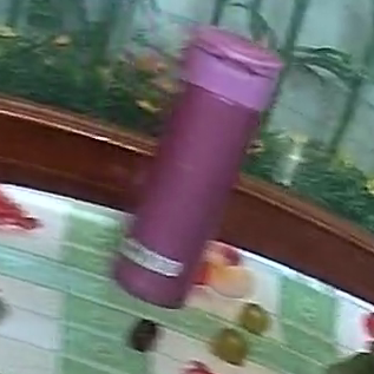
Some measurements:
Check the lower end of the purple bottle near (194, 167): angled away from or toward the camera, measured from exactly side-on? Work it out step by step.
Ends: lower (145, 300); upper (239, 37)
Axis, upper to lower (right, down, forward): [-0.35, 0.91, 0.20]
Result: away
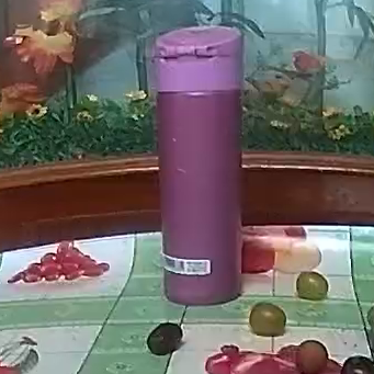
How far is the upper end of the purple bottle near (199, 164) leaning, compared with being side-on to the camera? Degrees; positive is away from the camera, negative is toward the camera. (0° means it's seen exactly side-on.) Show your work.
Ends: upper (194, 27); lower (206, 305)
Axis, lower to upper (right, down, forward): [-0.06, -0.97, -0.22]
Result: -11
